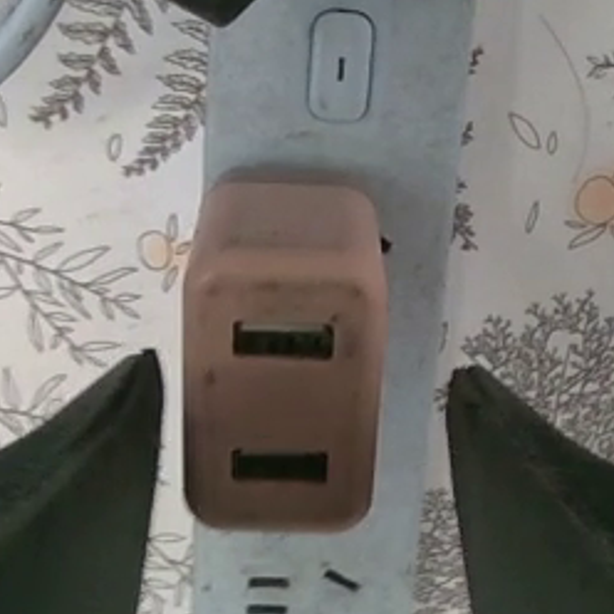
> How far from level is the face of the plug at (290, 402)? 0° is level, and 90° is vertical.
4°.
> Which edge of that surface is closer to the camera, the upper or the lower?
The upper edge.
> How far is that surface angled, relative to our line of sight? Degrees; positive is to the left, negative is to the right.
-2
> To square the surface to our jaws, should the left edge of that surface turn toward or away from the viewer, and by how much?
Turn it 3° away from the viewer.
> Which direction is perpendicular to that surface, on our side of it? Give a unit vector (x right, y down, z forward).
(0.04, 0.28, -0.96)
